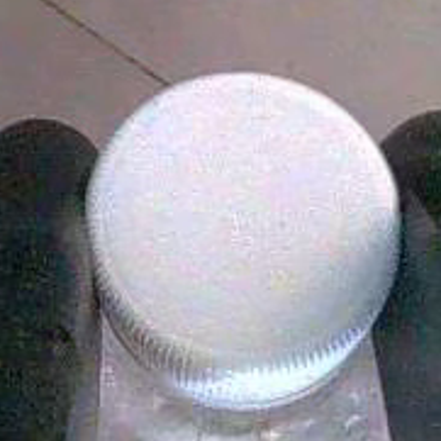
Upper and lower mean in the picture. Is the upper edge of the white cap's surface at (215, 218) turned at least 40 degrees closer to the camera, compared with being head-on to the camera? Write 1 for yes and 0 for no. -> 0
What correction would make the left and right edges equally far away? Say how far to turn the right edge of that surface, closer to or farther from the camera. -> Turn it 3 degrees closer to the camera.
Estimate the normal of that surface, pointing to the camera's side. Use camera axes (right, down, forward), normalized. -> x=0.06, y=-0.29, z=-0.96
